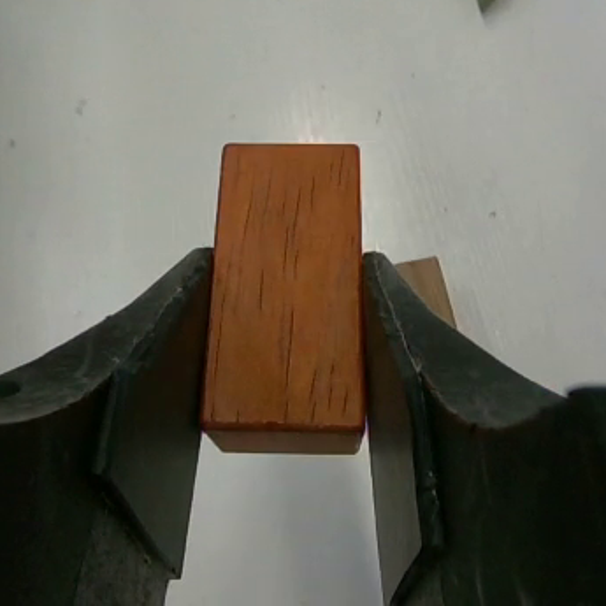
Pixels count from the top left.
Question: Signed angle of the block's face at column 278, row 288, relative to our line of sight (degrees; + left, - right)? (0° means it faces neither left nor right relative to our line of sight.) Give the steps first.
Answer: Normal (right, down, forward): [0.00, -0.38, -0.92]
Result: 2

